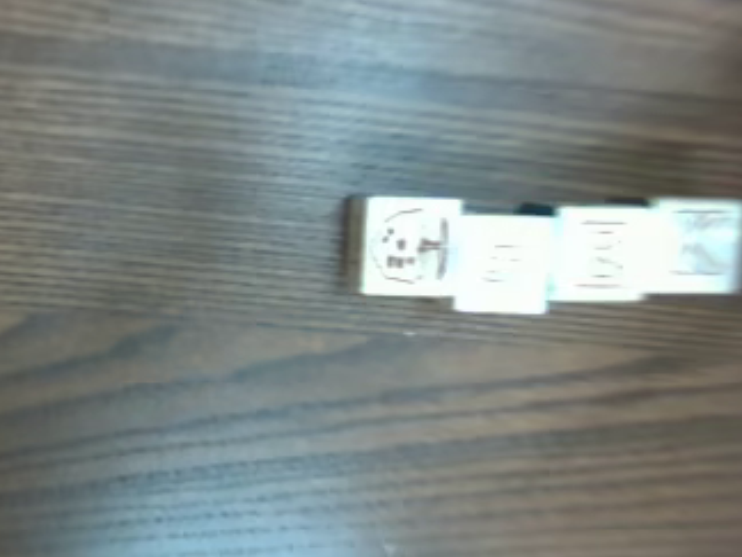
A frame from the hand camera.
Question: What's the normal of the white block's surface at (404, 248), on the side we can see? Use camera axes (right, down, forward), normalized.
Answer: x=0.19, y=0.12, z=-0.98

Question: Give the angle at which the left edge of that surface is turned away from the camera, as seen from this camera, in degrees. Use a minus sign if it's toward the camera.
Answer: -13

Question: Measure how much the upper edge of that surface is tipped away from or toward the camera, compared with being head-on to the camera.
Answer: 5° toward

